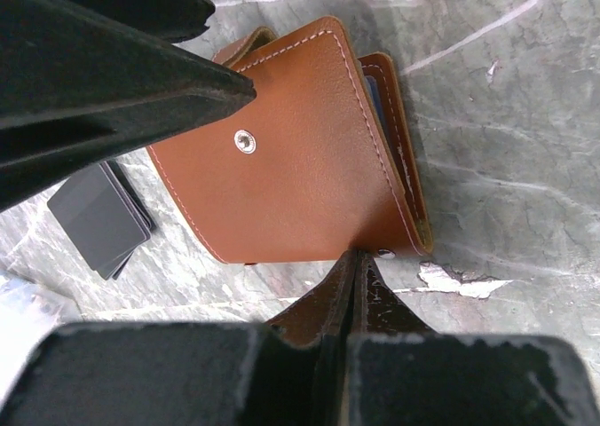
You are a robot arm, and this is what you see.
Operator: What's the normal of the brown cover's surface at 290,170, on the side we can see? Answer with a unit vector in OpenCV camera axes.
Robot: [-0.49, 0.49, -0.73]
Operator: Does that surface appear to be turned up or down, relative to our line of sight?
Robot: Down.
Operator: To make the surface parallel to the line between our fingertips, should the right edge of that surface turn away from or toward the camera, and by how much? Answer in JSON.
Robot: {"turn": "away", "degrees": 19}
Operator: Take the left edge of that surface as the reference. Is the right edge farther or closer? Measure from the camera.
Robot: Closer.
